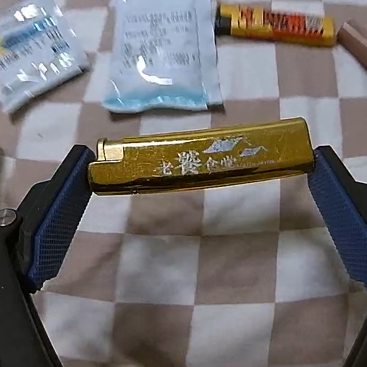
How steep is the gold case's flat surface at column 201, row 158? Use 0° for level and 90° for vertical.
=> 9 degrees
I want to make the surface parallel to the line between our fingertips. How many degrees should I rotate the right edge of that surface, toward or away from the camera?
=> 0 degrees
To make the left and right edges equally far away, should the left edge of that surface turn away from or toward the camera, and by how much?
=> 0 degrees
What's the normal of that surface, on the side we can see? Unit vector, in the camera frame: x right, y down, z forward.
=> x=-0.06, y=-0.05, z=-1.00
